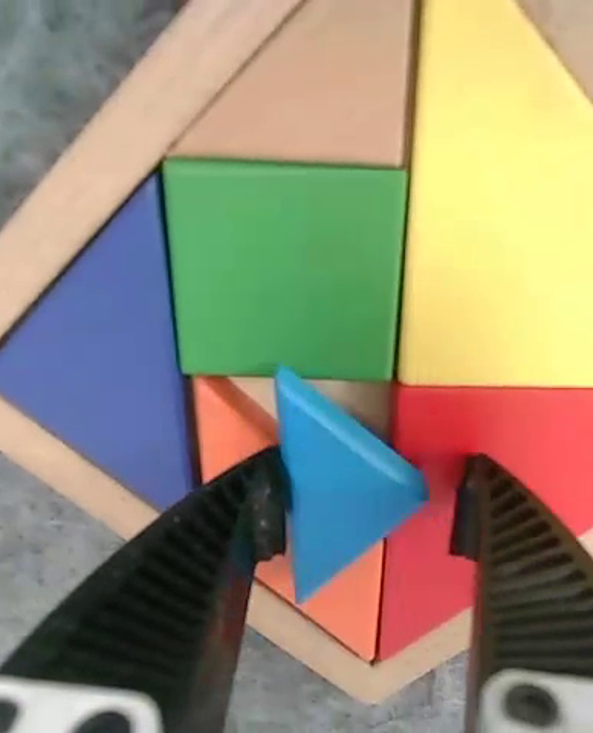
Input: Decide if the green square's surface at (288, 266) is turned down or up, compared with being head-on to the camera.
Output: Down
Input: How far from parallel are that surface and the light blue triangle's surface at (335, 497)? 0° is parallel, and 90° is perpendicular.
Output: 14°
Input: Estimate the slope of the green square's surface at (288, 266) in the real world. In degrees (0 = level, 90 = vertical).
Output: 1°
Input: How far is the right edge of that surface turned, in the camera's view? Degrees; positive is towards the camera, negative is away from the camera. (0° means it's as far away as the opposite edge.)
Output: 5
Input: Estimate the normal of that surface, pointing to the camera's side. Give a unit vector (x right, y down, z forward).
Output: x=-0.06, y=0.48, z=-0.88
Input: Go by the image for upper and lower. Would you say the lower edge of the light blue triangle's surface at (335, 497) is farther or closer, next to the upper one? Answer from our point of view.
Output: Farther
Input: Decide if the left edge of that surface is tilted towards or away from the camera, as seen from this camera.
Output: Away from the camera
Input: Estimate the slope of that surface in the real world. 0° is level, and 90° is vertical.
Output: 15°
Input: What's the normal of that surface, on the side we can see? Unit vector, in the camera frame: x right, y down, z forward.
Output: x=-0.31, y=0.46, z=-0.83
